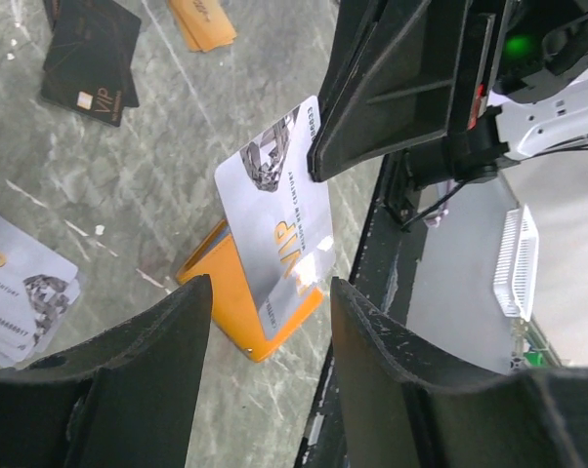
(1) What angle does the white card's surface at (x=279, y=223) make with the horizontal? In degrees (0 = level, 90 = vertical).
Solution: 27°
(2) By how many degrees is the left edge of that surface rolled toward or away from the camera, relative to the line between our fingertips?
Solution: toward the camera by 53°
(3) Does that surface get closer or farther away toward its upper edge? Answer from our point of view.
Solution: closer
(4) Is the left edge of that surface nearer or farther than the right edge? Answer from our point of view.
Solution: nearer
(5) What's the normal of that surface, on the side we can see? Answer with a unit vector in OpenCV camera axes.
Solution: (0.81, 0.27, -0.52)
